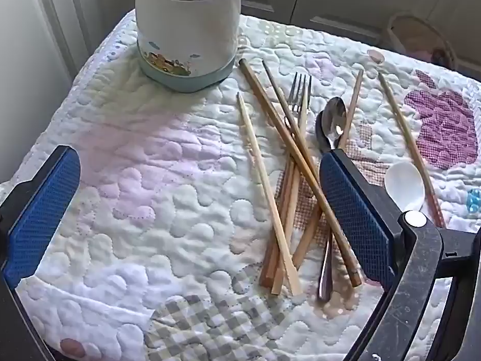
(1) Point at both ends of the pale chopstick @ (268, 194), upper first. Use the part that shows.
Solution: (237, 92) and (296, 295)
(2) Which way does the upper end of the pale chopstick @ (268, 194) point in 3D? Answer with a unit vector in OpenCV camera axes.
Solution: x=-0.23, y=-0.90, z=0.36
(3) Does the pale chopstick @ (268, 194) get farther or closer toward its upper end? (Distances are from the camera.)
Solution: farther
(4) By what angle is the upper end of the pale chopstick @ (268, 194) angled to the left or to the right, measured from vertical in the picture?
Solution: to the left by 16 degrees
